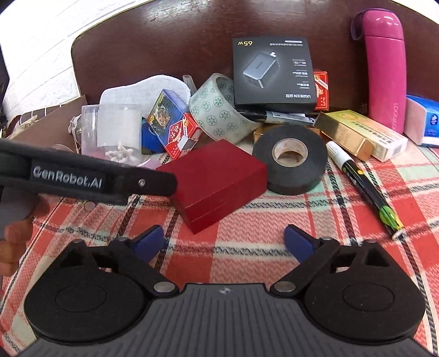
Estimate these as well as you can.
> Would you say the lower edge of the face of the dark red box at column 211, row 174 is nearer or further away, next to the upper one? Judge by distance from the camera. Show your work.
Normal (right, down, forward): x=-0.11, y=-0.77, z=-0.63
Result: nearer
